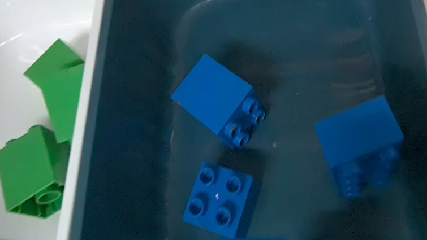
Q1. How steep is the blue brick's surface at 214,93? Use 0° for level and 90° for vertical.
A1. 2°

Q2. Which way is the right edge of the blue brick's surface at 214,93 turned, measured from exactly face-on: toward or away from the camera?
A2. Toward

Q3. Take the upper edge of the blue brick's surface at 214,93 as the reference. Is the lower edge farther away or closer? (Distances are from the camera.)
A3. Closer

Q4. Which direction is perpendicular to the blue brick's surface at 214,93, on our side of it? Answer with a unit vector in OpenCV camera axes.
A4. [-0.36, -0.33, -0.87]

